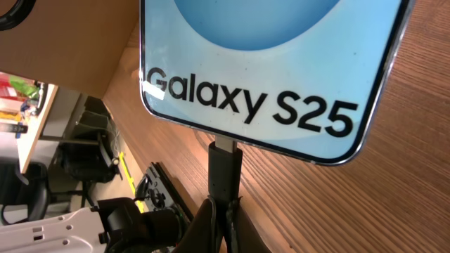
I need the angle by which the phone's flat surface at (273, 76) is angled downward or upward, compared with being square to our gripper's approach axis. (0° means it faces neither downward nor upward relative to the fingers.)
up by 11 degrees
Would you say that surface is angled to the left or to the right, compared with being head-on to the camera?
left
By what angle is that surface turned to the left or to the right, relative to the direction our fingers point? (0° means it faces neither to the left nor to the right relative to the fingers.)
left by 26 degrees
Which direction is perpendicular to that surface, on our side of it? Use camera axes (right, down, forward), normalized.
[-0.43, 0.22, -0.87]
